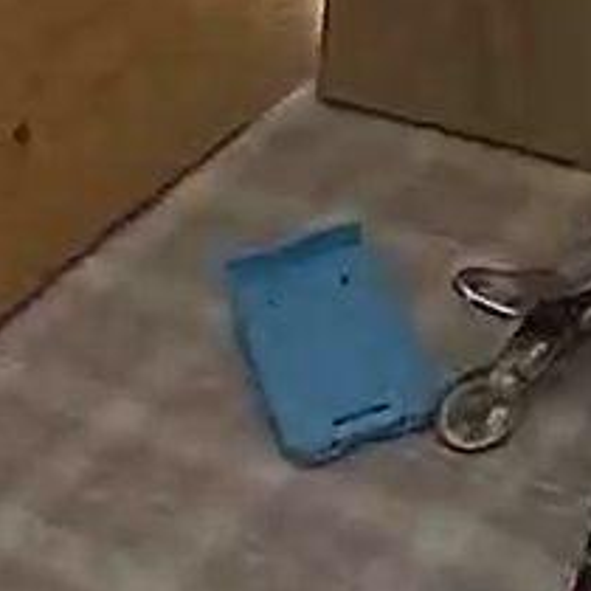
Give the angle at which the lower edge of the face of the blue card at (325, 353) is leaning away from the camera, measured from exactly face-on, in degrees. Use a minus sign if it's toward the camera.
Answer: -52
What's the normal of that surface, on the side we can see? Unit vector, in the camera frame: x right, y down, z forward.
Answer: (-0.16, -0.80, -0.57)
